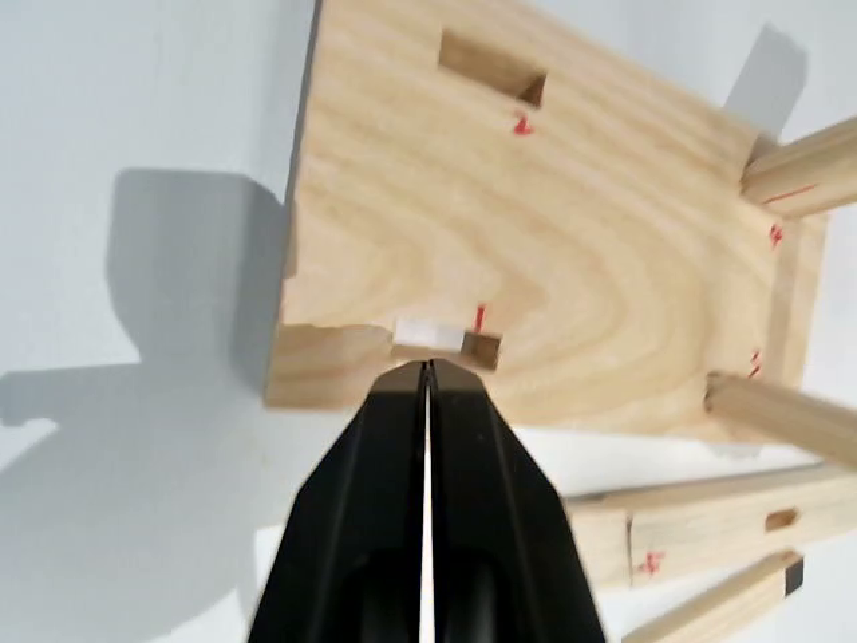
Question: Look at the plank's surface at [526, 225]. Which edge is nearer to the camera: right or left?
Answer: left

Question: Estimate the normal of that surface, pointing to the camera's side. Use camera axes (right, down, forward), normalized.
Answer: x=0.35, y=0.01, z=-0.94

